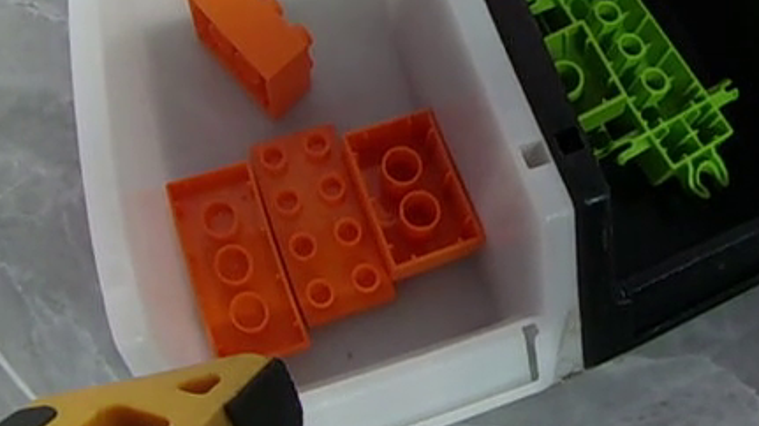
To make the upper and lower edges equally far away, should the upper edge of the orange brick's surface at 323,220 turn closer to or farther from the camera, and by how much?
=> Turn it closer to the camera by 14°
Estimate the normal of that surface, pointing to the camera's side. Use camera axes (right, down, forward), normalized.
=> (0.00, -0.25, -0.97)
